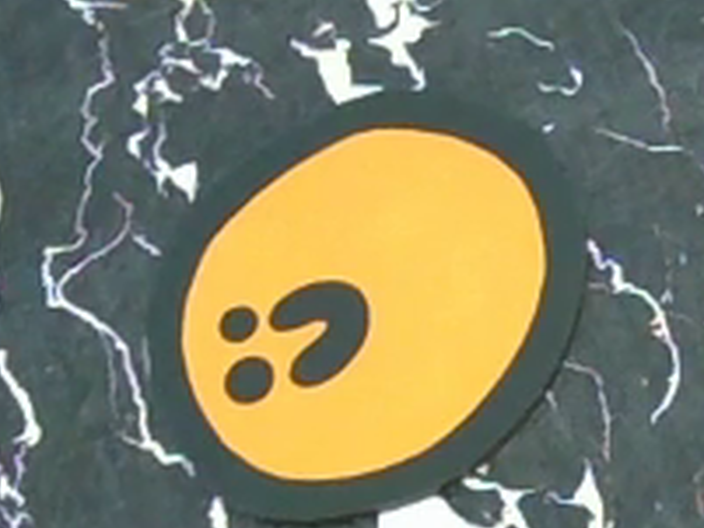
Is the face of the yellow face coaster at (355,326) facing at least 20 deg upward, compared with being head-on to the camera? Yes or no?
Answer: yes
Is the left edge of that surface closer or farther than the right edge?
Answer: farther
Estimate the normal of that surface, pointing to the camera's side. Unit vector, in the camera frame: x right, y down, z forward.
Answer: (-0.33, -0.51, -0.80)
